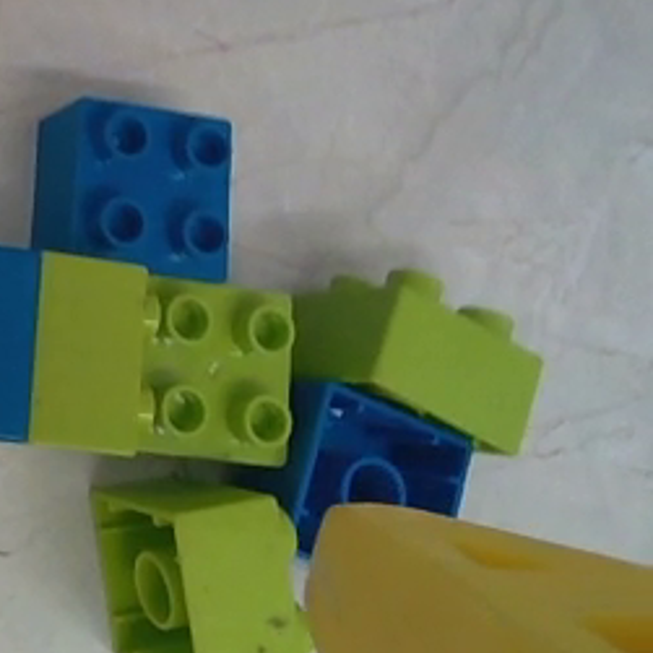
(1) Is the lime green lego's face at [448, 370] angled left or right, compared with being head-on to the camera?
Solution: right
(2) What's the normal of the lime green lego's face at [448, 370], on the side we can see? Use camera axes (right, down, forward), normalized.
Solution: [0.63, -0.01, -0.77]
